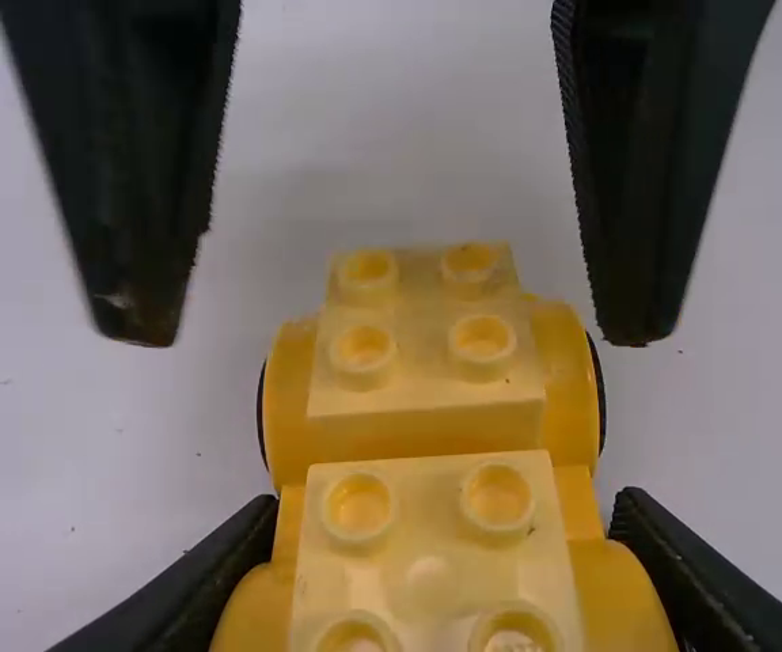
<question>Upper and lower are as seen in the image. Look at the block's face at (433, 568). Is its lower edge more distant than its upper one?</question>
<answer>Nope</answer>
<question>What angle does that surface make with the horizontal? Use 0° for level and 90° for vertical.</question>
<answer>3°</answer>
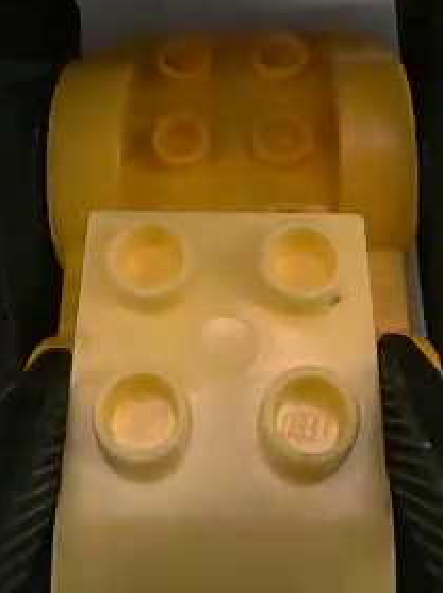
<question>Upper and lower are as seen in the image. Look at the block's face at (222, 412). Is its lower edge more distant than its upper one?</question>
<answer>Nope</answer>
